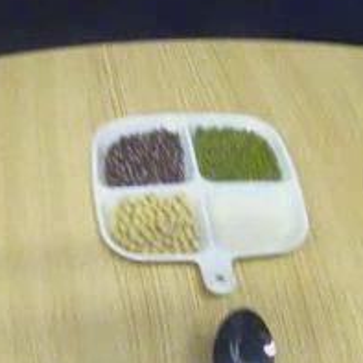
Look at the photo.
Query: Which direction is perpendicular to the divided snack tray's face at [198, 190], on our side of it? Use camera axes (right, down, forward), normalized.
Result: (0.06, -0.64, -0.76)
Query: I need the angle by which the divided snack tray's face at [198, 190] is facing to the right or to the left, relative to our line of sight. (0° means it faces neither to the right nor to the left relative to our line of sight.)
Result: to the right by 7°
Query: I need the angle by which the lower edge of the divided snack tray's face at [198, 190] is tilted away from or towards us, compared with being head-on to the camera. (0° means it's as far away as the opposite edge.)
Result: towards us by 39°
